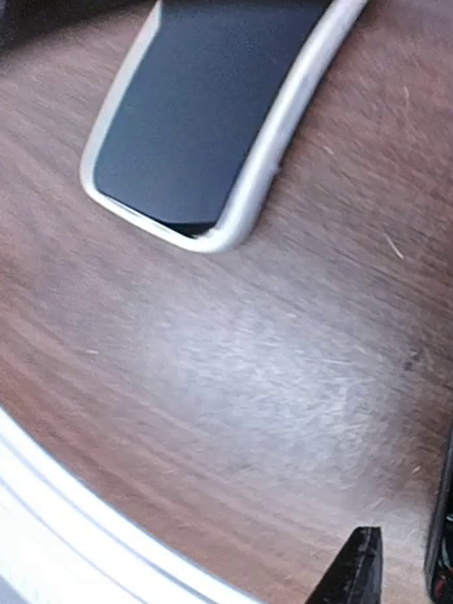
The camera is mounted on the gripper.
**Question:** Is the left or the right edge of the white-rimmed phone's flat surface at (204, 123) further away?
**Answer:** The left edge

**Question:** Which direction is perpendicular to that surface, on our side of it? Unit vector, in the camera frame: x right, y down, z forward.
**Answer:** x=-0.48, y=0.05, z=-0.88

